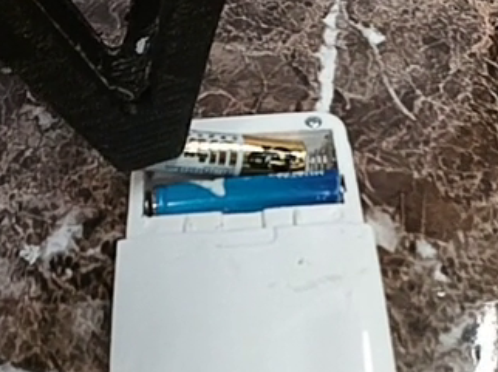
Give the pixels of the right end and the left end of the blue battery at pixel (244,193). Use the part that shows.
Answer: (342,187) and (146,201)
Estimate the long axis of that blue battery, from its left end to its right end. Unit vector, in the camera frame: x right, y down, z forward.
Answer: (1.00, -0.07, -0.03)
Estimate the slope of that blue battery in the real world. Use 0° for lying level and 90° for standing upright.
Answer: 0 degrees
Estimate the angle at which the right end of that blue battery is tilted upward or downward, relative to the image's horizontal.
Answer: up by 4 degrees
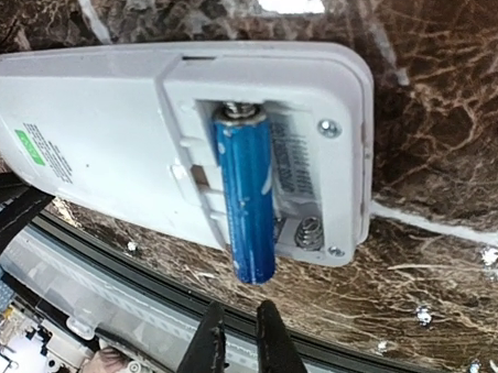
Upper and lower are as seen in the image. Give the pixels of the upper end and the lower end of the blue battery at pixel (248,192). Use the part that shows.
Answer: (238,101) and (257,283)
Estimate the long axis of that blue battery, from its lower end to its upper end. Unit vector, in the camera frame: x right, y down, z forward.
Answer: (-0.08, -0.82, -0.57)
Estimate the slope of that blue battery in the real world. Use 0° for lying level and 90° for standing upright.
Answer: 13 degrees
